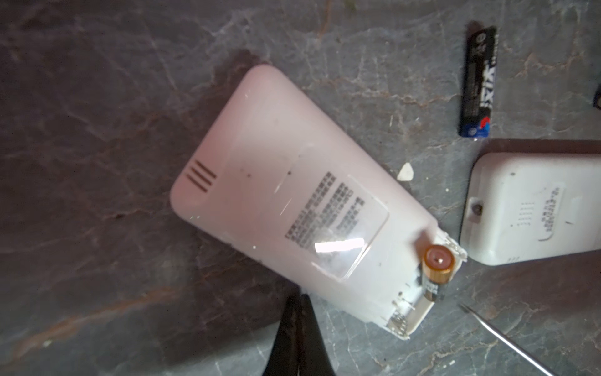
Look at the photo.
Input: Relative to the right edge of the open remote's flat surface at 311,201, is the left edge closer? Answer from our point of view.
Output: Yep.
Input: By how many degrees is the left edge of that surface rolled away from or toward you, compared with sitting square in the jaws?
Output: 13° toward me.
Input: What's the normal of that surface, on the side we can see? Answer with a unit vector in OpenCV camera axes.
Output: x=0.25, y=0.18, z=-0.95
